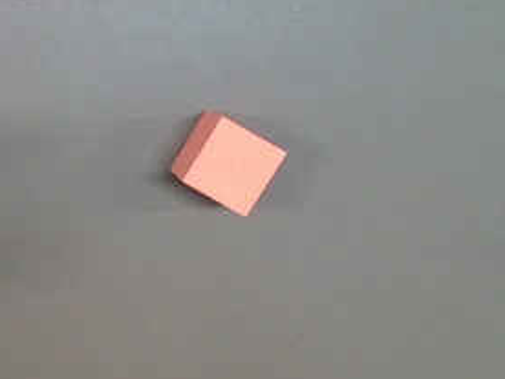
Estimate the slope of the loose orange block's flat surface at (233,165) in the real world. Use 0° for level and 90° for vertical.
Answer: 1°
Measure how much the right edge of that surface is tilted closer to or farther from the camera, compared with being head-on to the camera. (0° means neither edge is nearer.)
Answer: 12° farther
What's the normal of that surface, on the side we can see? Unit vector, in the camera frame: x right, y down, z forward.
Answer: [0.23, 0.18, -0.96]
